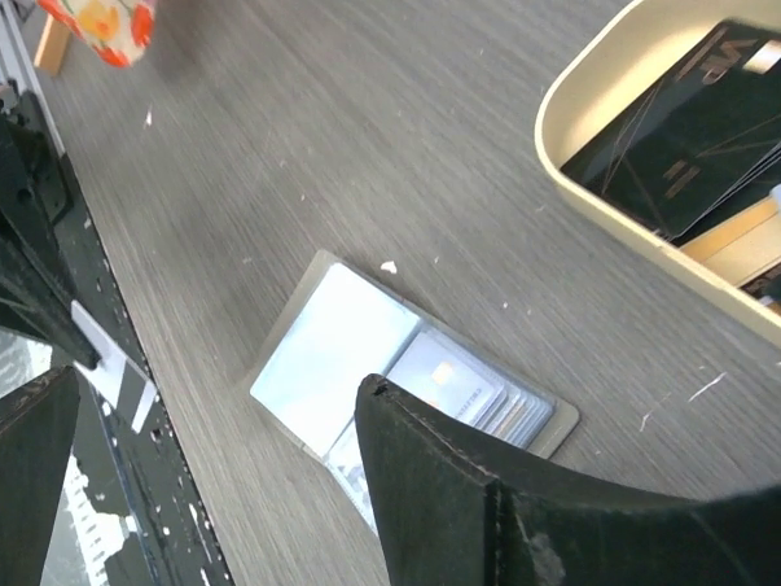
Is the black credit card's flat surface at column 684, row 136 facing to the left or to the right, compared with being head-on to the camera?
left
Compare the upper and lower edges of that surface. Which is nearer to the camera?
lower
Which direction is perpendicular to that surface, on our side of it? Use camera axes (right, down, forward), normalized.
x=-0.45, y=-0.30, z=-0.84
